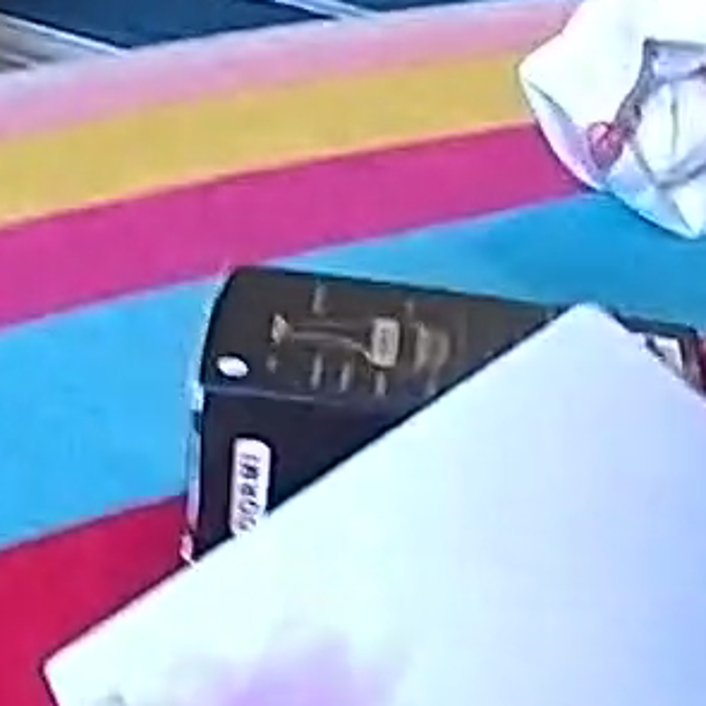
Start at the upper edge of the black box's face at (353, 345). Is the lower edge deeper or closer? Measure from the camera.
closer
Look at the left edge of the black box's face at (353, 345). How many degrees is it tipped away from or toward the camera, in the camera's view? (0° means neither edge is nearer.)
toward the camera by 9 degrees
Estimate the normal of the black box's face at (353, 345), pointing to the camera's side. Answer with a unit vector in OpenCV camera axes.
(0.09, -0.80, -0.59)
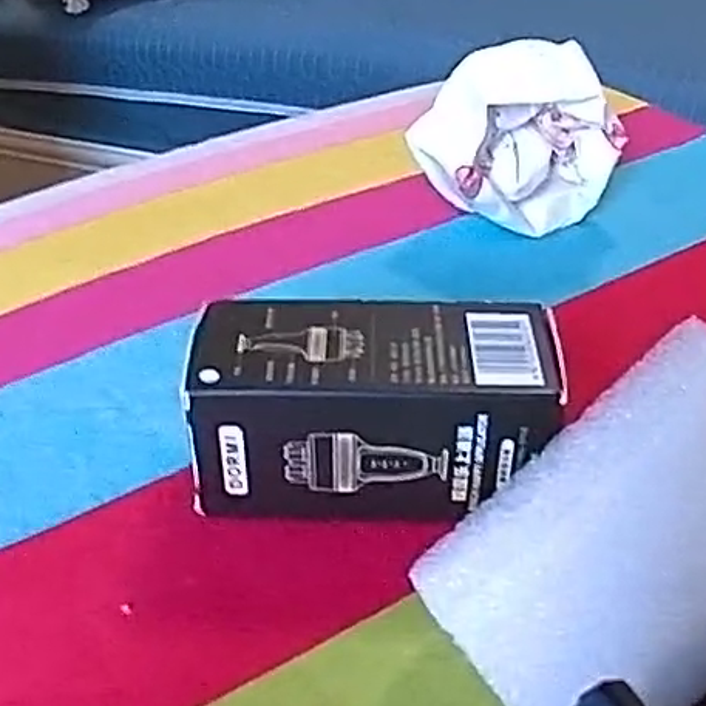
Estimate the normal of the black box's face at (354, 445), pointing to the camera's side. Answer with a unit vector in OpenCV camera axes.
(-0.01, 0.54, -0.84)
